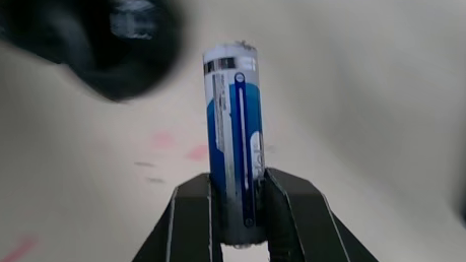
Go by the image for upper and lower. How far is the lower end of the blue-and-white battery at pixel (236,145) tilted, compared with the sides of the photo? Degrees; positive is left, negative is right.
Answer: -3
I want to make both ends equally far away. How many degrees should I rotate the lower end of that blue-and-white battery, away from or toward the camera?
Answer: Turn it away from the camera by 4 deg
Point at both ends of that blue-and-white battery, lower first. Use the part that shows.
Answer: (241,245) and (231,43)
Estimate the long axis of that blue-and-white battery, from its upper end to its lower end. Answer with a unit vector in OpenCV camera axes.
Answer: [0.05, 0.99, -0.11]
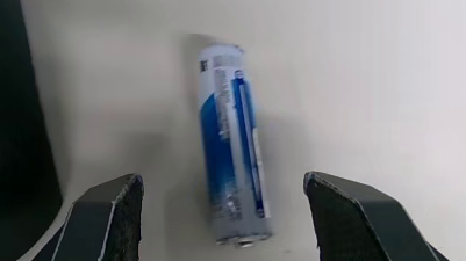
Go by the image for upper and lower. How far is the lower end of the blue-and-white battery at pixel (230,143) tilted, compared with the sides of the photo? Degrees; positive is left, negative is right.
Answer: -8
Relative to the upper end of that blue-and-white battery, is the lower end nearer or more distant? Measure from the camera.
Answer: Nearer
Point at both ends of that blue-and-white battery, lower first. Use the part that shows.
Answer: (243,244) and (216,40)
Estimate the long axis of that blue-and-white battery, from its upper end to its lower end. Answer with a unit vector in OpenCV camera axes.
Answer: [0.13, 0.92, -0.36]
